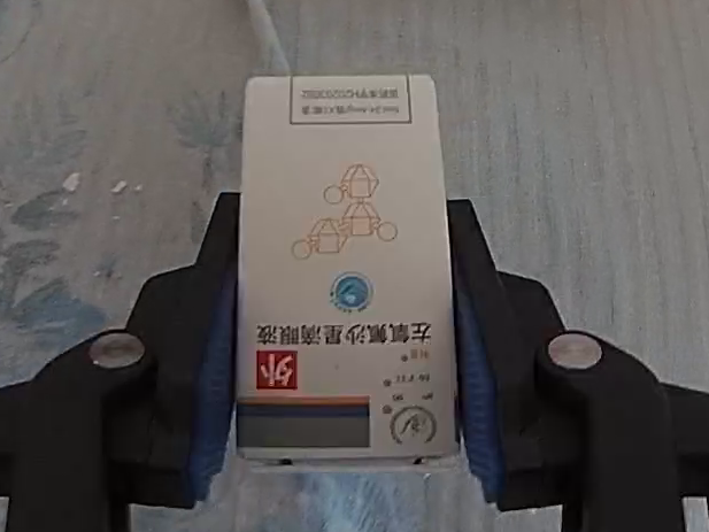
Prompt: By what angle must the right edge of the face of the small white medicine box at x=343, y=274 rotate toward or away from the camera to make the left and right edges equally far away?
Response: Turn it away from the camera by 2°

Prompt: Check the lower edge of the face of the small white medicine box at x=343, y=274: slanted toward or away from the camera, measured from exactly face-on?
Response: Toward the camera

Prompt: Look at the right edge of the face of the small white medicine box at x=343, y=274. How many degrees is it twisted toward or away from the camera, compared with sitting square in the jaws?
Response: Toward the camera by 3°

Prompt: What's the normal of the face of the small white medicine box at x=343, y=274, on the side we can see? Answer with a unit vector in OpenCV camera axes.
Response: (-0.02, -0.23, -0.97)

